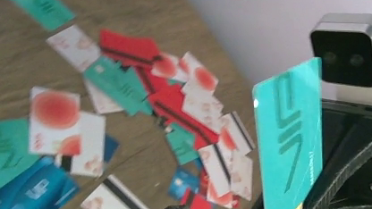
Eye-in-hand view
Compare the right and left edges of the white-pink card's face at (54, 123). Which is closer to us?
the left edge
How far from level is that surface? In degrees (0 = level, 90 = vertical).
0°
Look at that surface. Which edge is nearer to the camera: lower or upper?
the lower edge
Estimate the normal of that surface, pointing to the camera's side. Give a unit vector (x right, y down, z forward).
(0.60, -0.46, -0.66)
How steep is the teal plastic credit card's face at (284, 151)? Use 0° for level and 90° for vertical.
34°
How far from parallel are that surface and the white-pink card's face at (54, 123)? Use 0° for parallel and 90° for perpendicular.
34°
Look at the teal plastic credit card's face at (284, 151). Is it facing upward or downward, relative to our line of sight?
downward
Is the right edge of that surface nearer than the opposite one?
nope
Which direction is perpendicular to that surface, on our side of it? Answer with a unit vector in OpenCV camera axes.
(0.68, 0.12, -0.72)
